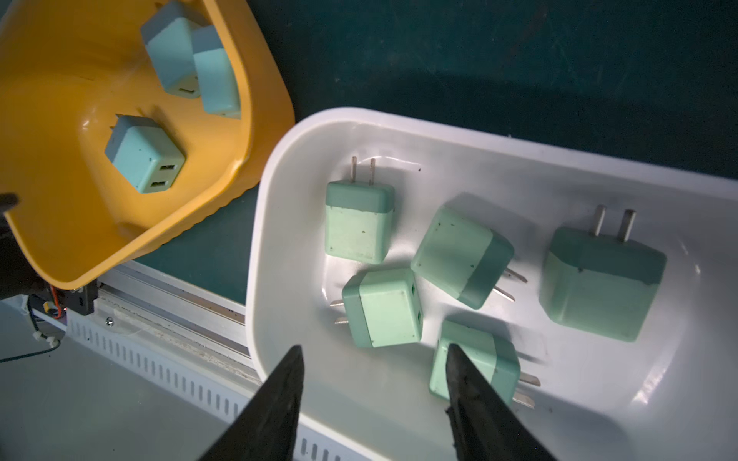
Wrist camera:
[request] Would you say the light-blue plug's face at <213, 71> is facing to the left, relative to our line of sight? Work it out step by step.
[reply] Normal (right, down, forward): [-0.20, 0.24, -0.95]
Result: yes
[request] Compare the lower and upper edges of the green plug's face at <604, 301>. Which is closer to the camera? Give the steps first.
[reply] Normal (right, down, forward): [-0.26, 0.21, -0.94]
Result: upper
